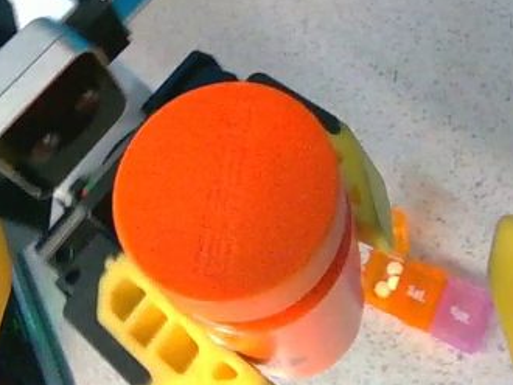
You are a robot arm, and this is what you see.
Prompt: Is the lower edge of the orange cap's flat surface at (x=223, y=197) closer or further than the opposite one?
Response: closer

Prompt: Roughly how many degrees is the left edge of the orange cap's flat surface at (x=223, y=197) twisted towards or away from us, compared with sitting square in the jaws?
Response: away from us by 10 degrees

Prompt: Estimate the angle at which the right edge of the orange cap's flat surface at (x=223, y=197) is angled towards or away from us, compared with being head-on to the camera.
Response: towards us by 13 degrees

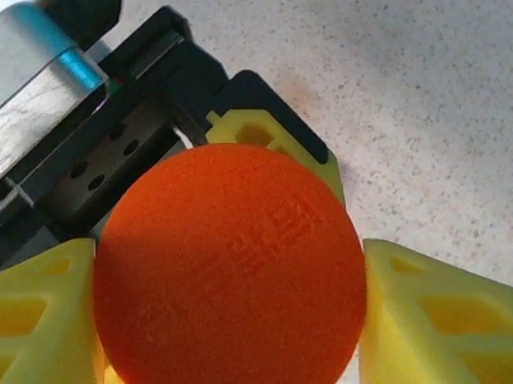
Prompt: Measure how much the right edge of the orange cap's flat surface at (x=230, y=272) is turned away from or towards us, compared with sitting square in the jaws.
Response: 0 degrees

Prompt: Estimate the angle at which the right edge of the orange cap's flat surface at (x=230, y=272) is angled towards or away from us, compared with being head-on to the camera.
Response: 0 degrees

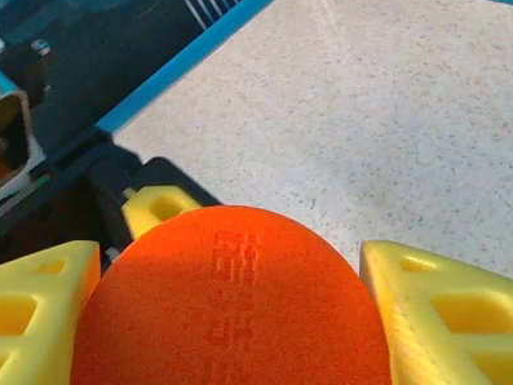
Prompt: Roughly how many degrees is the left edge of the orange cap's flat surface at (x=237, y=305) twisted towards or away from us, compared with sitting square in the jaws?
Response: towards us by 2 degrees

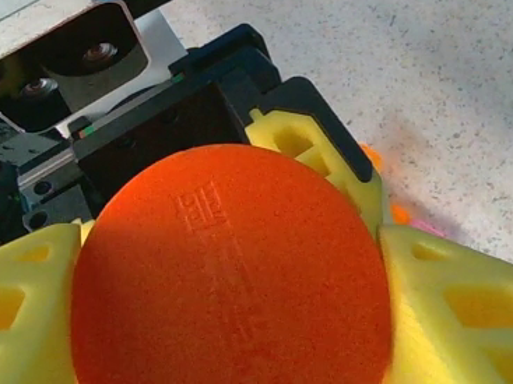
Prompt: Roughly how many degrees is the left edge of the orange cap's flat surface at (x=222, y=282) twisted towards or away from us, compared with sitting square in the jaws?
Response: away from us by 2 degrees

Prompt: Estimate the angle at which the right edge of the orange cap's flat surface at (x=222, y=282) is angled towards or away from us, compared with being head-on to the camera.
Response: towards us by 3 degrees

